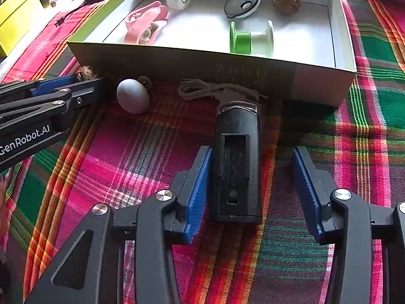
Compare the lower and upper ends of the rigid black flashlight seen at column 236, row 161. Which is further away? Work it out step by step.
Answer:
Ends: lower column 233, row 222; upper column 240, row 100
Axis, upper to lower (right, down, forward): x=-0.13, y=0.91, z=-0.39
Result: upper
